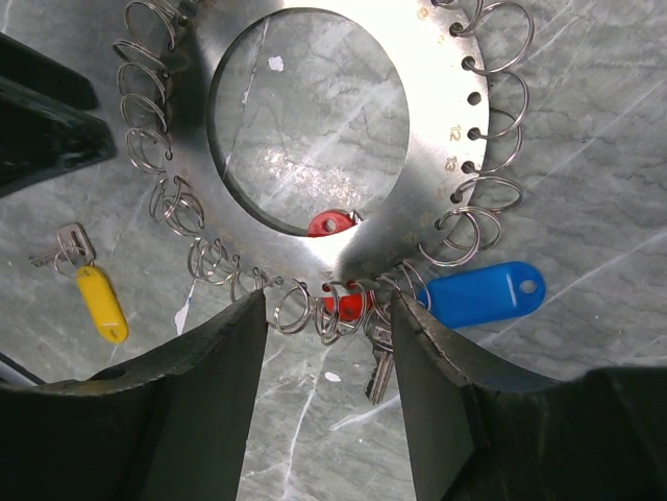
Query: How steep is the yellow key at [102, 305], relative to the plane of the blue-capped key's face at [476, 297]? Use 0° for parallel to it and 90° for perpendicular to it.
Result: 6 degrees
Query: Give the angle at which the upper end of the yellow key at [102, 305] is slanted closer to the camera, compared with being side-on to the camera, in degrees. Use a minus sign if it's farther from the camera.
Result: 16
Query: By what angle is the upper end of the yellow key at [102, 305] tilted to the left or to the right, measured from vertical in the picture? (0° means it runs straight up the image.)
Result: left by 23 degrees
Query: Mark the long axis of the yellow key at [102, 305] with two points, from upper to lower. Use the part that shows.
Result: [86, 265] and [119, 343]
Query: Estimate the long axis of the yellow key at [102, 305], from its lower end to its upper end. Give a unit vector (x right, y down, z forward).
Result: [-0.20, -0.93, -0.31]
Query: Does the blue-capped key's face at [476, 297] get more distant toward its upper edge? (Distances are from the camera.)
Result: no
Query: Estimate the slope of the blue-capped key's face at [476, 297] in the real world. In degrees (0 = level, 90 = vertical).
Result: 3 degrees
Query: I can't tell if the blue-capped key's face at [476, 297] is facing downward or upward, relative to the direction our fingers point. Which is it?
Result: up
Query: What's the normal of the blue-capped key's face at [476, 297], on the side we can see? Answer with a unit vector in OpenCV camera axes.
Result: [-0.34, 0.27, -0.90]
